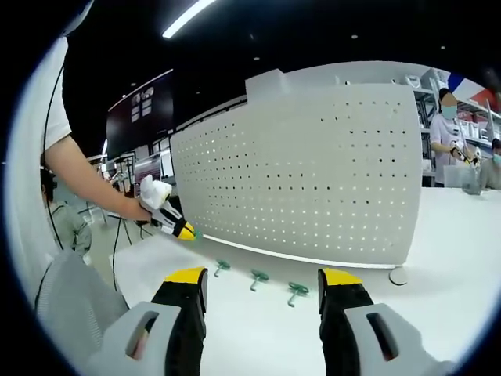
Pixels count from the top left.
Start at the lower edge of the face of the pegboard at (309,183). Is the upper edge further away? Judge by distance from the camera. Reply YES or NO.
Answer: NO
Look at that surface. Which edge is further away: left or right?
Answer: left
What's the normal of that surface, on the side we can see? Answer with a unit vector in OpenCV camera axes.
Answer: [-0.56, 0.23, -0.80]
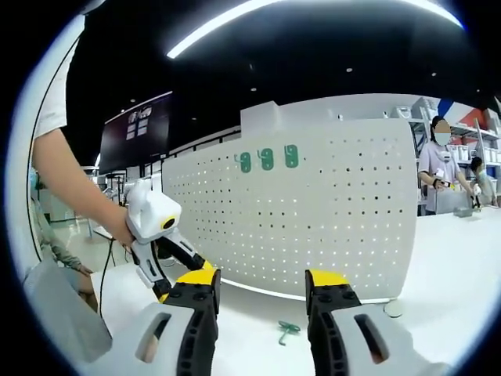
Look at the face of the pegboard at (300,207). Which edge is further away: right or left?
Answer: left
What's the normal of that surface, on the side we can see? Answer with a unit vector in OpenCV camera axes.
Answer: [-0.51, 0.05, -0.86]
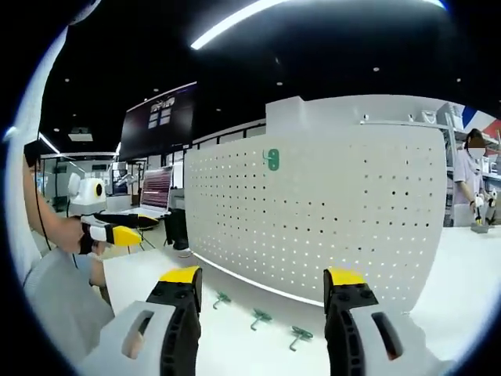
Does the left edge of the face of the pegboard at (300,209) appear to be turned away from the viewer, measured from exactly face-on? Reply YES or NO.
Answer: YES
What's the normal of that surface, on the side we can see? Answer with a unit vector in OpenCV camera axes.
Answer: [-0.62, 0.04, -0.79]
